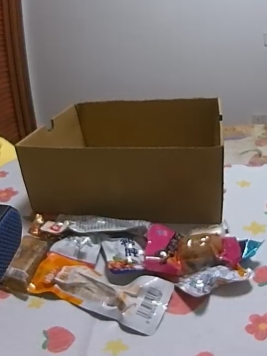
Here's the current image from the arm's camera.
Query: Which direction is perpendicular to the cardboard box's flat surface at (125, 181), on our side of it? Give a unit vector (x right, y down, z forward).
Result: (-0.23, 0.52, -0.83)
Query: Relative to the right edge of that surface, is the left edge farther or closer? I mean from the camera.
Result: Farther
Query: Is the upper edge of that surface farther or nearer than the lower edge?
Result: Nearer
